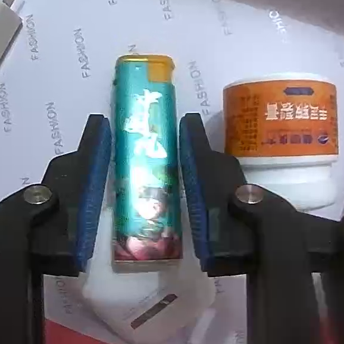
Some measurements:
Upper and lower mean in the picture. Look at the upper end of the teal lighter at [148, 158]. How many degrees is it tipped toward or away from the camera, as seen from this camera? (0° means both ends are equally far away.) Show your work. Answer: Ends: upper [147, 55]; lower [149, 261]
Axis, lower to upper (right, down, forward): [-0.03, -0.99, 0.15]
Result: away by 12°
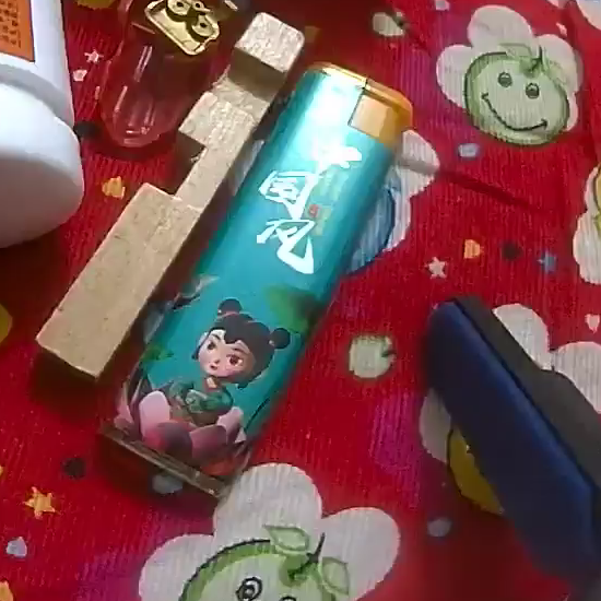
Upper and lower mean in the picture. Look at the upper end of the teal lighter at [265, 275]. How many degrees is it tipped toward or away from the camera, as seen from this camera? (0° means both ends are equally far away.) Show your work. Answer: Ends: upper [361, 74]; lower [158, 469]
Axis, lower to upper (right, down, forward): [0.40, -0.85, 0.35]
Result: away by 24°
